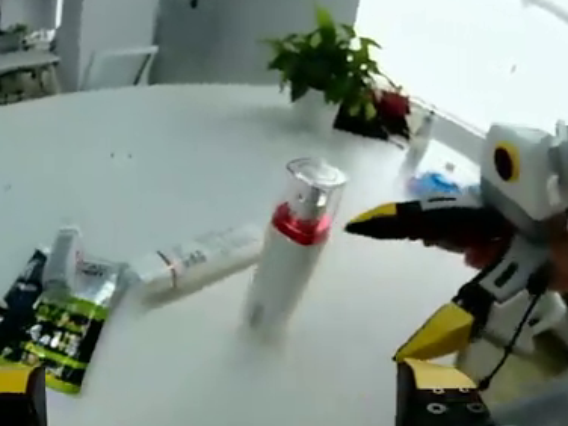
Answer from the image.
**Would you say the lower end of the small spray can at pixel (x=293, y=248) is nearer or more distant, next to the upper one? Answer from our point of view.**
more distant

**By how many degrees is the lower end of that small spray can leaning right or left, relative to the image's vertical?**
left by 21°

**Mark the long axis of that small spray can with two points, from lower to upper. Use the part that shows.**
(x=257, y=333) and (x=324, y=161)

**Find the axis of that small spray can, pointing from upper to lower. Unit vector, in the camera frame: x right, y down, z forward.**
(-0.29, 0.86, 0.41)

